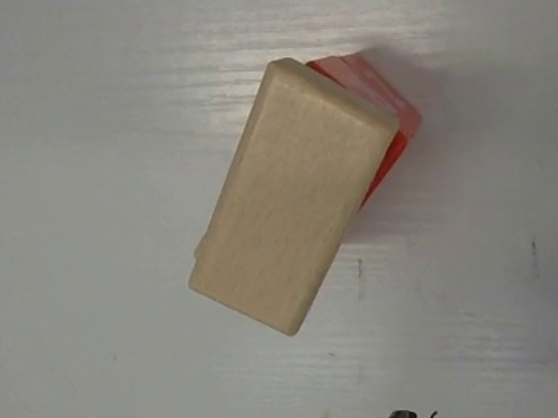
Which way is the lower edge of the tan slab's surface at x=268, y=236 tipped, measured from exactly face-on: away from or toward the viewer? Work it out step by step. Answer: Normal (right, down, forward): [-0.26, 0.27, -0.93]
Result: Away.
